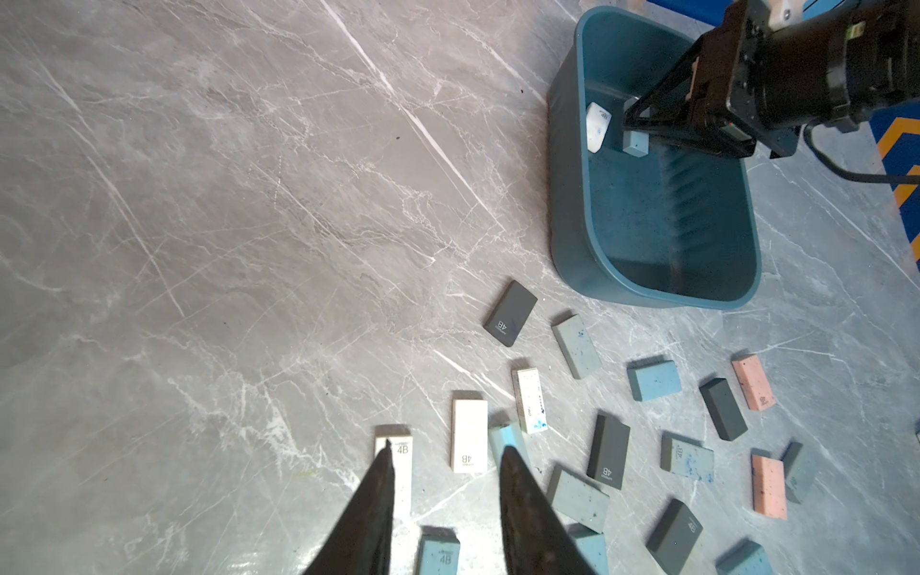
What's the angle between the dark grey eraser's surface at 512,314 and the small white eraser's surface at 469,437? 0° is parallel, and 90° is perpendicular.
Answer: 1 deg
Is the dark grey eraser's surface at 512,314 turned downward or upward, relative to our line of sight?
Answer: upward
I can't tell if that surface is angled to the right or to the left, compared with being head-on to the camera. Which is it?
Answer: to the right
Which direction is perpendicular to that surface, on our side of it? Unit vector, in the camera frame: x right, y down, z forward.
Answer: x=0.29, y=-0.23, z=-0.93
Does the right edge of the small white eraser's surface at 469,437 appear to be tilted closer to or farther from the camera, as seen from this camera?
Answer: farther from the camera
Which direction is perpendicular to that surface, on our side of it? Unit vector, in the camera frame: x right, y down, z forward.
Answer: x=0.28, y=-0.22, z=-0.93
